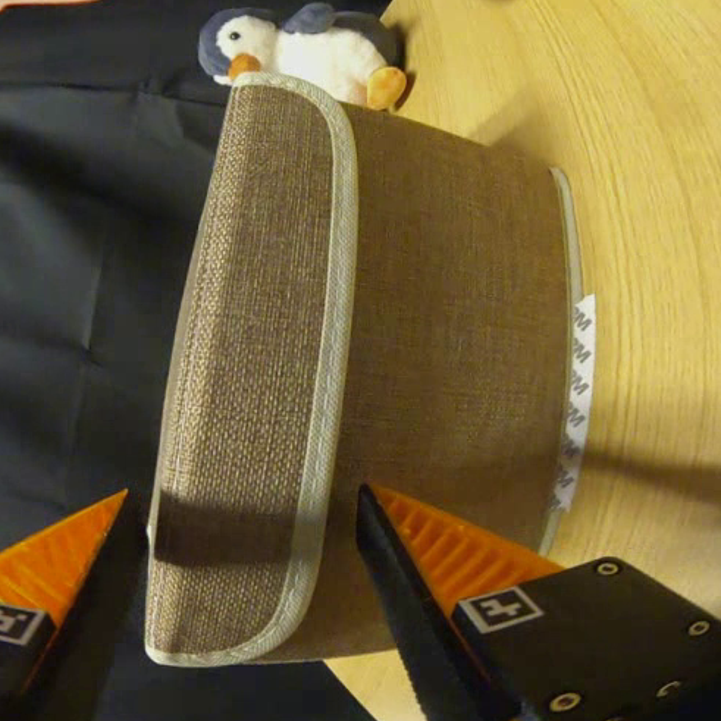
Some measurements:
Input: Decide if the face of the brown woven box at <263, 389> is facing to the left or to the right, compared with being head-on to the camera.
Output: to the right
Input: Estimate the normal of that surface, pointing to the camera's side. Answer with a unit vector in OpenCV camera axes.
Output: x=0.37, y=-0.05, z=-0.93
